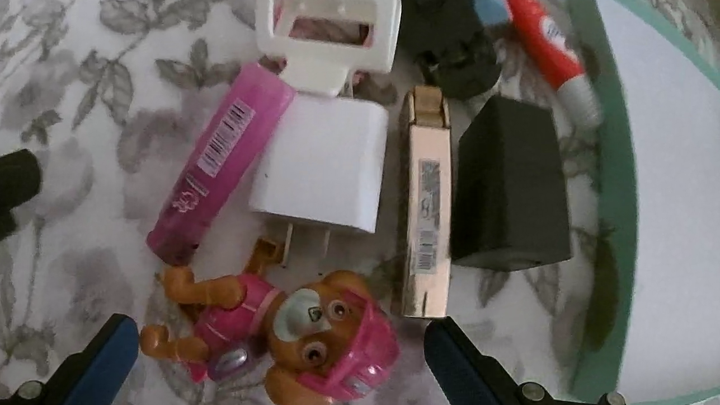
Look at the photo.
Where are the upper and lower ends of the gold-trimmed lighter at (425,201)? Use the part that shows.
(422,85) and (417,317)

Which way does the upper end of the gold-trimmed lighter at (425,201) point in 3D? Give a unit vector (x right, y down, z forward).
(0.05, -0.98, 0.17)

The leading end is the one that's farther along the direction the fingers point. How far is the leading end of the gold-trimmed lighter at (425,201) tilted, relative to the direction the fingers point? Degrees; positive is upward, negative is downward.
68

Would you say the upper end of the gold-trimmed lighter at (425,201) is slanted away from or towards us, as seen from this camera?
away

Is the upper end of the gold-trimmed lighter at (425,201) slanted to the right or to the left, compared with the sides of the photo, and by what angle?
right by 1 degree

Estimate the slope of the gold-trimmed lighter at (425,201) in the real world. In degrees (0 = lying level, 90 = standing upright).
3 degrees

